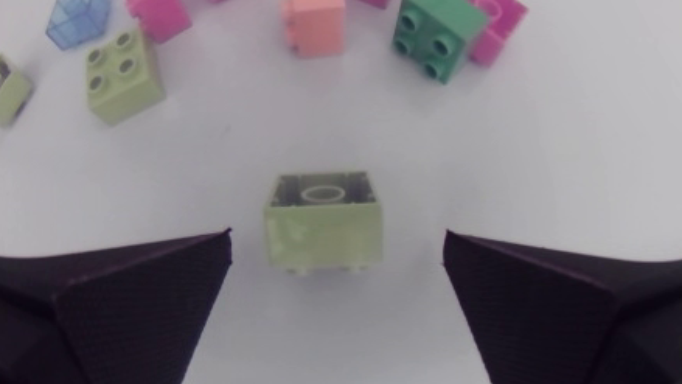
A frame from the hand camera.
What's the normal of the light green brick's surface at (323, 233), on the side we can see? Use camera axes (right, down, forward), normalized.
x=0.04, y=0.25, z=-0.97

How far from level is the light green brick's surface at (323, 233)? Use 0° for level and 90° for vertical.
28°

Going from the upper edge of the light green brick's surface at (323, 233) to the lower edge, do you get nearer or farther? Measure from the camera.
Farther

